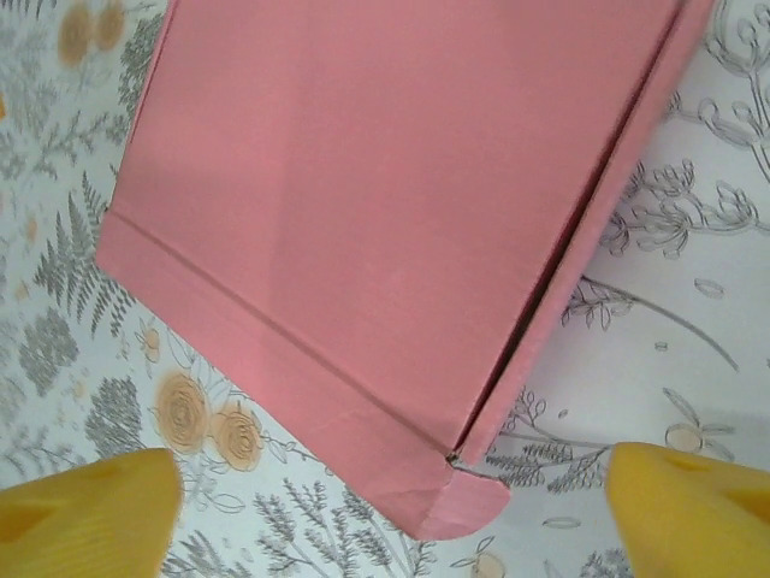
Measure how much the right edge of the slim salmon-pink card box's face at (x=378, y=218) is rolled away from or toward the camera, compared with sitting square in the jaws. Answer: Toward the camera by 30 degrees.
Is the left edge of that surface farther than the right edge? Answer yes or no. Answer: Yes.
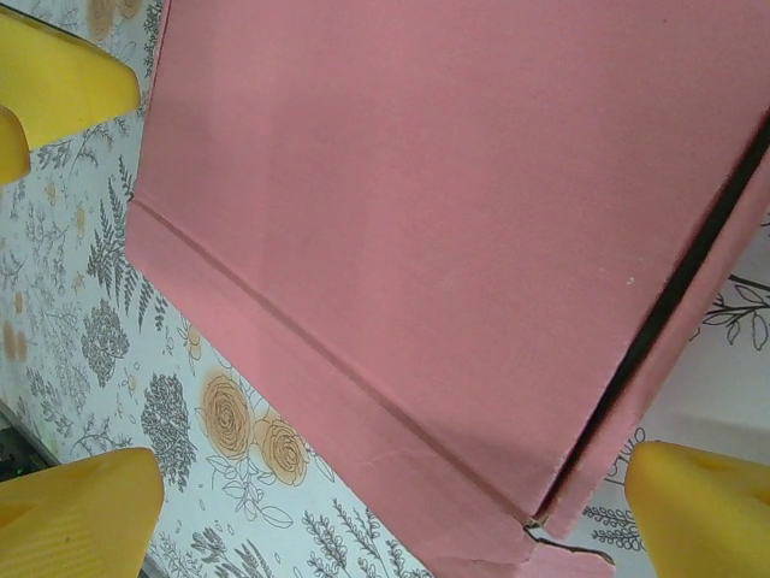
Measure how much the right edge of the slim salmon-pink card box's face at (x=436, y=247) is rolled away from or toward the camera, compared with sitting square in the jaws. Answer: Toward the camera by 38 degrees.
